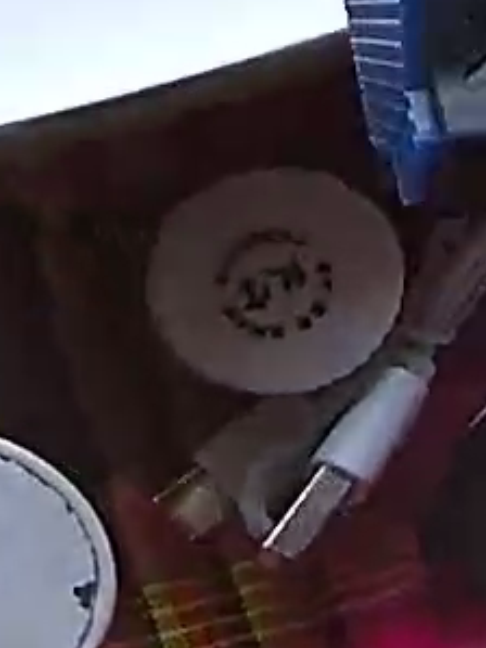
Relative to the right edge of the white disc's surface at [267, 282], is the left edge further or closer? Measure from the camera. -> Closer.
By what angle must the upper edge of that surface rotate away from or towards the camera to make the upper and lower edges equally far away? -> Turn it 2 deg away from the camera.
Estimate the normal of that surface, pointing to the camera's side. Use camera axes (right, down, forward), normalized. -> x=0.18, y=0.06, z=-0.98
